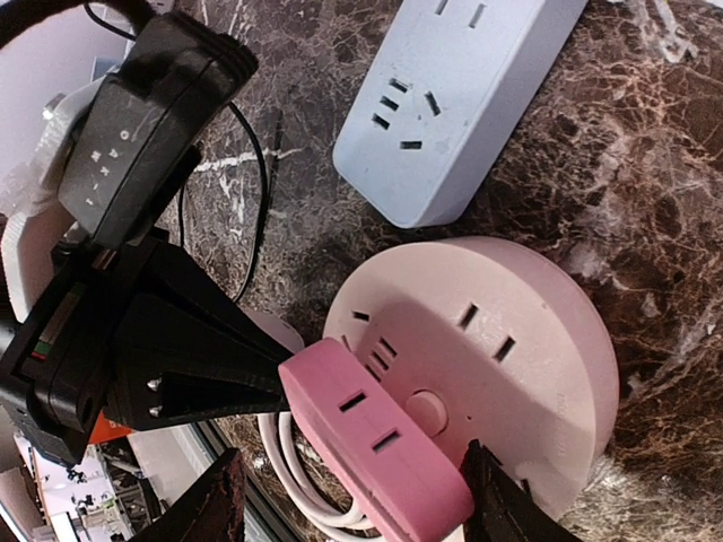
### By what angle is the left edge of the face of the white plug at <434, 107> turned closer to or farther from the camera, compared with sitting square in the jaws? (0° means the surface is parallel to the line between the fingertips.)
45 degrees farther

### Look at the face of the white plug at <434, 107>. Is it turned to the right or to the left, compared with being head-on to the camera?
Left

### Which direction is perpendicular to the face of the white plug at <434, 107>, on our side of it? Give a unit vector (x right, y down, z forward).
x=-0.69, y=0.11, z=-0.71

